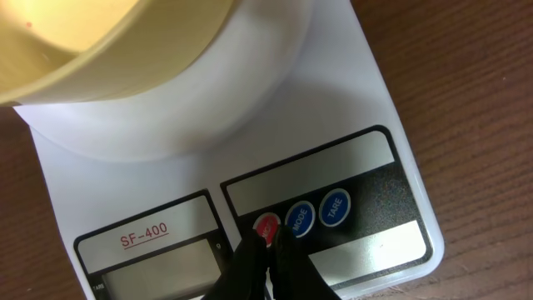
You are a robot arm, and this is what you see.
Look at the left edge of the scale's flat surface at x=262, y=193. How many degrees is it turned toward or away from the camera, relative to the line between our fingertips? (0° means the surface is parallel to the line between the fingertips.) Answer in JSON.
{"direction": "away", "degrees": 7}
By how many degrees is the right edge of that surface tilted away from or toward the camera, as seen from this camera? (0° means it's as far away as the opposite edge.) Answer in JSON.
{"direction": "toward", "degrees": 8}
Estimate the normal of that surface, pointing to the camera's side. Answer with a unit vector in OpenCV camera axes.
x=-0.13, y=0.05, z=-0.99
